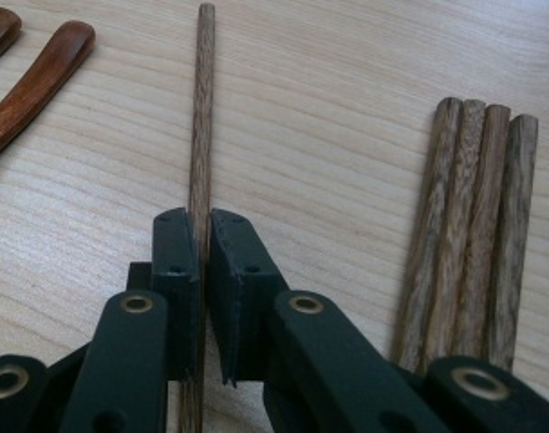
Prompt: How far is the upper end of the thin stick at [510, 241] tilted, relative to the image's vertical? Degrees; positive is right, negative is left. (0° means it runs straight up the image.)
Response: 6

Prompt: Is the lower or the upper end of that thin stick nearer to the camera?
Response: lower

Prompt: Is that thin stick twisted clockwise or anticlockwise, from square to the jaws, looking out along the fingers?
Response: clockwise

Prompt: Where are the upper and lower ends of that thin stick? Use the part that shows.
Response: [525, 115] and [497, 366]

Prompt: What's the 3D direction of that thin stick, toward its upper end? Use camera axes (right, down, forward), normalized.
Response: [0.32, -0.81, 0.50]

